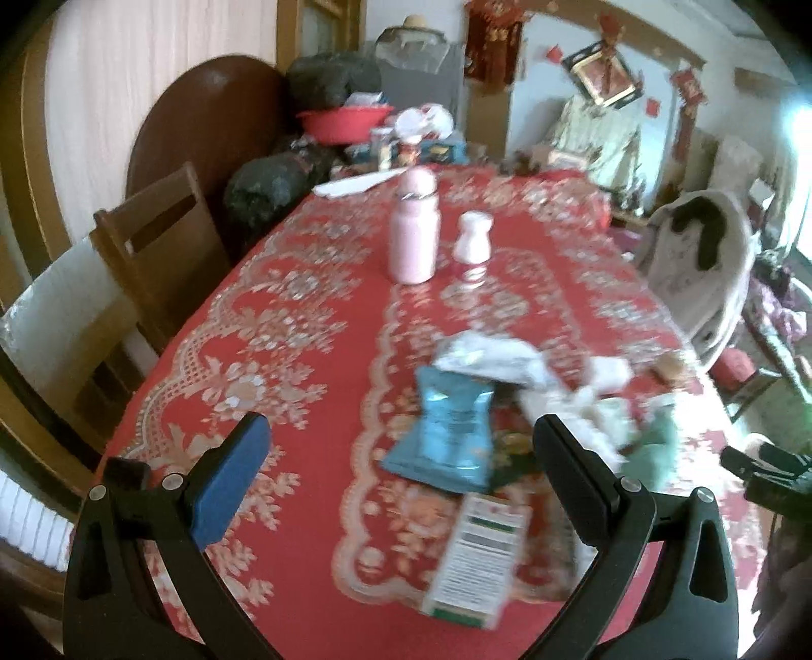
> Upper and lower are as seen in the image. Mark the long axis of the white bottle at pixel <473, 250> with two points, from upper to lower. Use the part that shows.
<475, 211> and <469, 289>
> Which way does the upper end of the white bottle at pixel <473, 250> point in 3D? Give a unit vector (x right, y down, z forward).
[-0.01, -0.84, -0.54]
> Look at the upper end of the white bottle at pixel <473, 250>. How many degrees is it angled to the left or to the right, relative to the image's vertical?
4° right.
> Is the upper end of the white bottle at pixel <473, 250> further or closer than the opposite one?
Closer.
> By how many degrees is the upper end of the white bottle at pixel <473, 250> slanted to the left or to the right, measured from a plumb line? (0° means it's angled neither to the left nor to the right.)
5° left.
